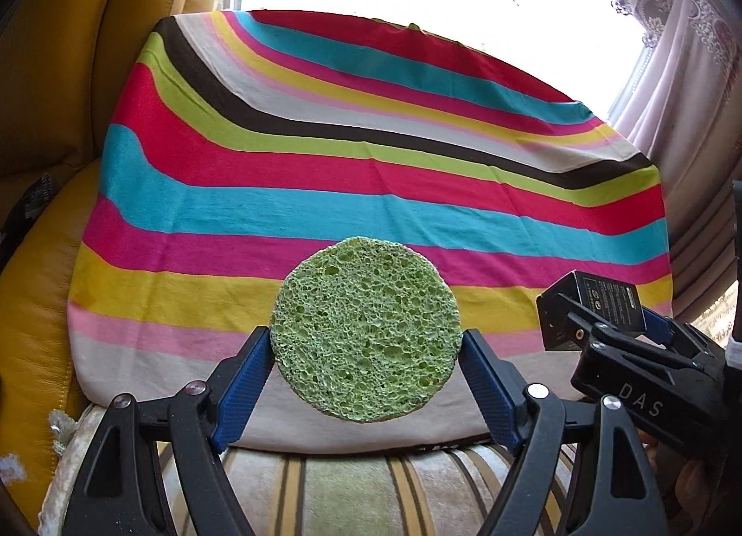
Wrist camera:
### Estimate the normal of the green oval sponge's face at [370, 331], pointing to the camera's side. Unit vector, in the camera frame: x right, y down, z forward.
x=0.06, y=-0.42, z=-0.91

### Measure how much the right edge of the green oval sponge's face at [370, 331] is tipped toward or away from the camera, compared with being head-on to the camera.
Away by 3°

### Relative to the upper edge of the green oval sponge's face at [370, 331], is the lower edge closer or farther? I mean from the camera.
Closer

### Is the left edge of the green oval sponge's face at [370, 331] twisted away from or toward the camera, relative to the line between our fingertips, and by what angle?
Toward by 2°

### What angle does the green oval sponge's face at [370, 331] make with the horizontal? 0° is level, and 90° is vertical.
13°

